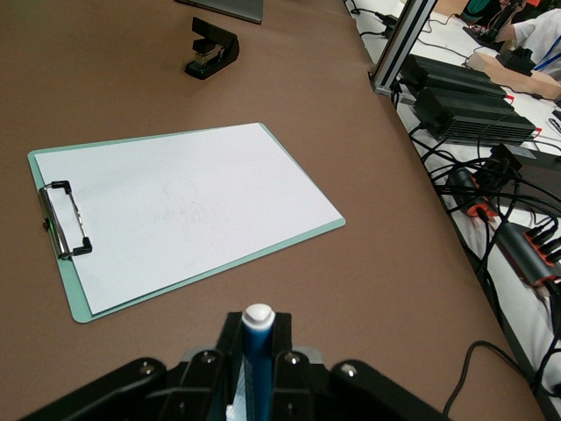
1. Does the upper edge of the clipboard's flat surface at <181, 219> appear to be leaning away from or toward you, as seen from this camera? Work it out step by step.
Normal (right, down, forward): (0.27, -0.67, -0.69)
Result: Away from me.
